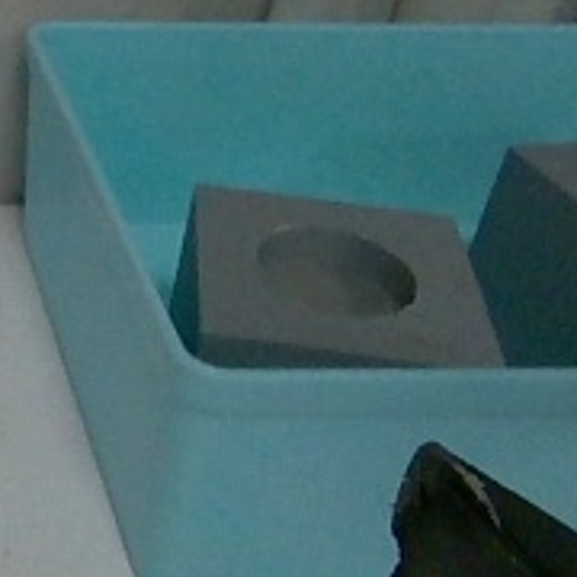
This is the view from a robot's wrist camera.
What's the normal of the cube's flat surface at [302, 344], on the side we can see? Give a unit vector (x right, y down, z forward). (0.22, -0.80, -0.56)
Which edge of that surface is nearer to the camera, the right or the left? Left
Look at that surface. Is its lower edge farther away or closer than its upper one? Closer
